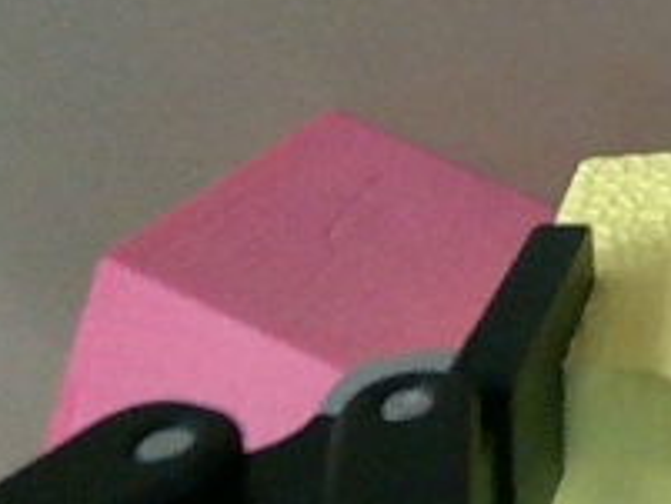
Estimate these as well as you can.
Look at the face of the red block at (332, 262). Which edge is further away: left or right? the right edge
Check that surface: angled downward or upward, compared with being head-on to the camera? upward
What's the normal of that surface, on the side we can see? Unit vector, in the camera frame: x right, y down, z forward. [0.23, -0.80, -0.56]
